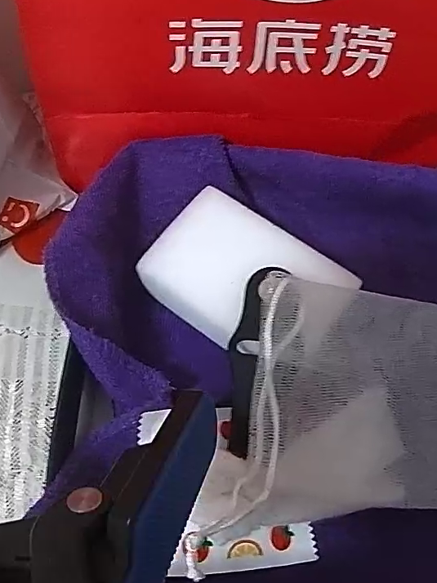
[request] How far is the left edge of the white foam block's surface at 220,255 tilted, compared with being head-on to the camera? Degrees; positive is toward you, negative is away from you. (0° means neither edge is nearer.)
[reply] -6
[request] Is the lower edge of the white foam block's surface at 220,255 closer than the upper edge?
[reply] yes
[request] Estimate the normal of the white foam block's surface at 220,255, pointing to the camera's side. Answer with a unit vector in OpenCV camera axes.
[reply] x=-0.10, y=-0.38, z=-0.92
